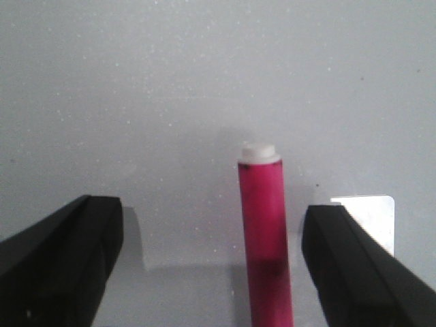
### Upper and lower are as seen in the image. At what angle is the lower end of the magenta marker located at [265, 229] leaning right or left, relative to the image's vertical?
5 degrees right

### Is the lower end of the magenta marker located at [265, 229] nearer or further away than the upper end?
further away

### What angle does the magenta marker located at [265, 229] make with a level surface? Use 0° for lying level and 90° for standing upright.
4 degrees

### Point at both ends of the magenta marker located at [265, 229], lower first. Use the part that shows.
[274, 326] and [258, 144]

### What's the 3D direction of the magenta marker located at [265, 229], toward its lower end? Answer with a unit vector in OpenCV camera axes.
(0.10, 0.97, 0.21)

